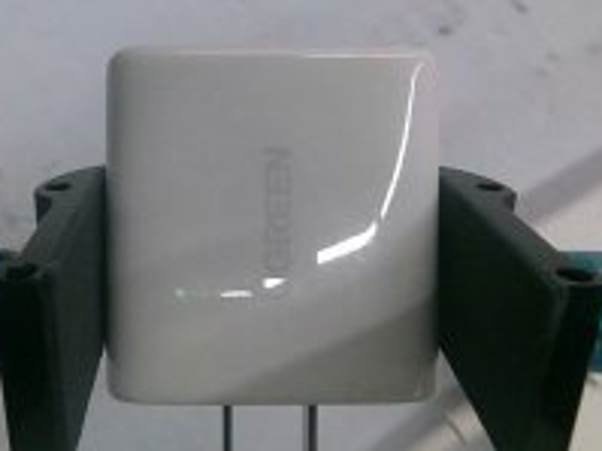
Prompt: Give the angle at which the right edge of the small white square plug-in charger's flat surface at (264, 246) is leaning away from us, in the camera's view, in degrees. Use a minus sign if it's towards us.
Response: 4

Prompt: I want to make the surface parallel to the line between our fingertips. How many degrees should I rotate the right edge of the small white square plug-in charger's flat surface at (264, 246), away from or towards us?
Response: Turn it 1 degree away from us.

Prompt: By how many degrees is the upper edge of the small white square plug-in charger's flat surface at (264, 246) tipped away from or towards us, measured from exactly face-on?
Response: 6 degrees towards.

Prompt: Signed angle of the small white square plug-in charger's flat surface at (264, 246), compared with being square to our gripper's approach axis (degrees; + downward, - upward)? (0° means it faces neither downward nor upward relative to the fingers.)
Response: -14

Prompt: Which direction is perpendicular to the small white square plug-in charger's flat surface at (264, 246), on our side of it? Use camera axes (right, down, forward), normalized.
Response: [0.12, 0.08, -0.99]

